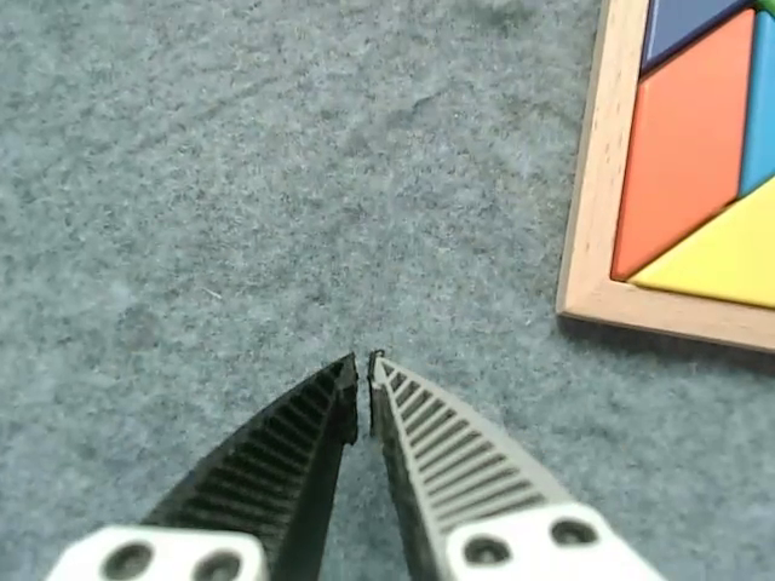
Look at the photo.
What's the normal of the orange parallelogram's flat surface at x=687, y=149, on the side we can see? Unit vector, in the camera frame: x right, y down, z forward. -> [-0.05, -0.11, -0.99]
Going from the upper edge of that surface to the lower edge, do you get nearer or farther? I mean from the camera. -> nearer
